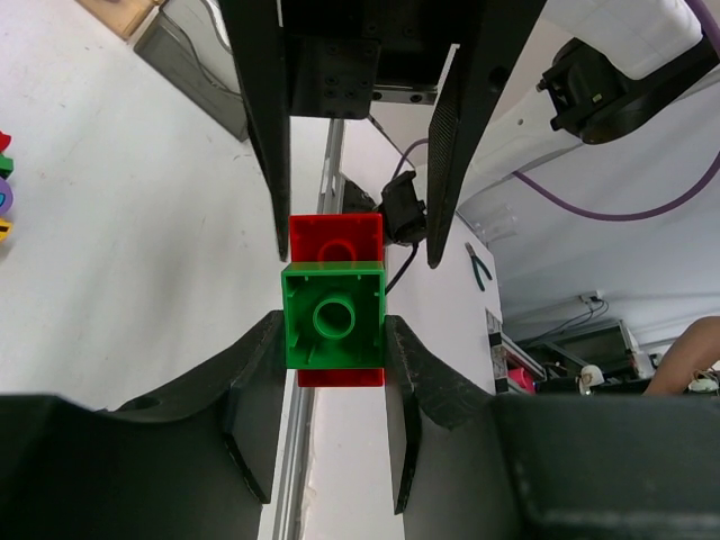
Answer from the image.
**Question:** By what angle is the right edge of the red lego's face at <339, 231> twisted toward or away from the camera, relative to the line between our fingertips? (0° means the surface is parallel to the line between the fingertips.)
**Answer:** 0°

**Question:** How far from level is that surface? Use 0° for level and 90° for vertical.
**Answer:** 59°

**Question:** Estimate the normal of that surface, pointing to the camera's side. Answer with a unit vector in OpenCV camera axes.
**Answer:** [0.01, 0.10, -0.99]

